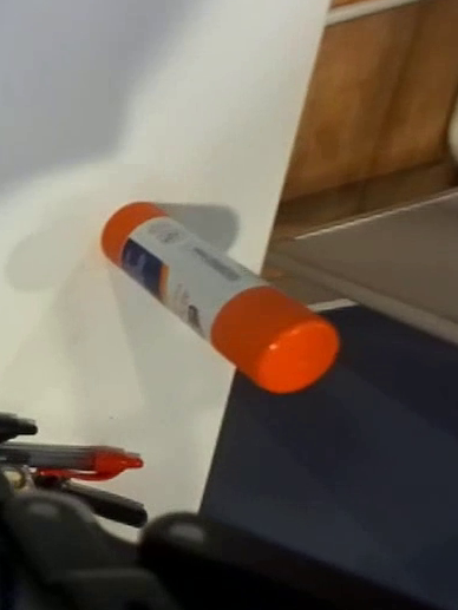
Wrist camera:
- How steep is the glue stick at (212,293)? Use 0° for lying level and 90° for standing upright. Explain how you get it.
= Ends: right (319,378); left (114,214)
Axis, left to right (right, down, forward): x=0.54, y=0.49, z=-0.68
Up: x=0.54, y=0.45, z=-0.71
Result: 87 deg
